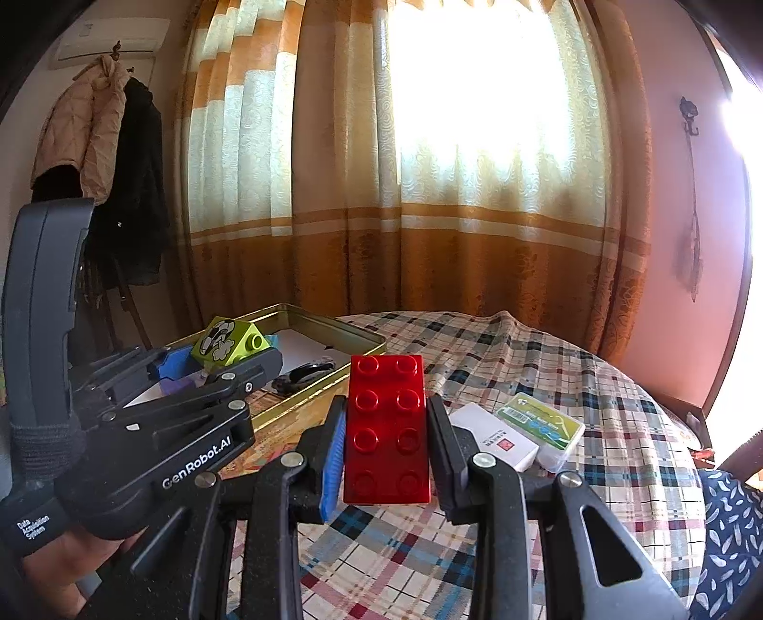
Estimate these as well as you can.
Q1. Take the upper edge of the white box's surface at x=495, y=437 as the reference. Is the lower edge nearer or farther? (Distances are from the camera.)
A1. nearer

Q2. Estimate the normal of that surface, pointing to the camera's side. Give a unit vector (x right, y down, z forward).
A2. (-0.02, -0.94, -0.34)

